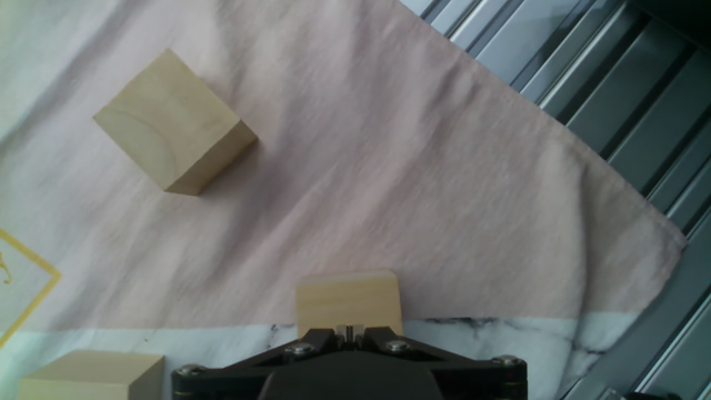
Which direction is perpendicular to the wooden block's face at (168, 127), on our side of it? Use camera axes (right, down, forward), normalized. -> (0.04, -0.02, -1.00)
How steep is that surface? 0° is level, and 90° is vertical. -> 1 deg
